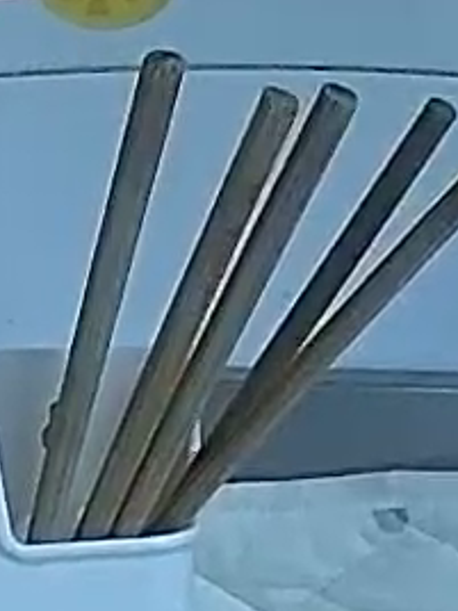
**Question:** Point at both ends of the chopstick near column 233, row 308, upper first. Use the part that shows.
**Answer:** column 342, row 86 and column 125, row 534

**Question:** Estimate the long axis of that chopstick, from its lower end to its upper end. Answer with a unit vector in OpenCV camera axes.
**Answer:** [0.36, -0.75, -0.55]

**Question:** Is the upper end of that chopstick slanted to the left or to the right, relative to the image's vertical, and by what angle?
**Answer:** 26 degrees to the right

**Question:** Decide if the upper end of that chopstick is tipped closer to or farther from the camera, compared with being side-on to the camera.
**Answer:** Closer to the camera

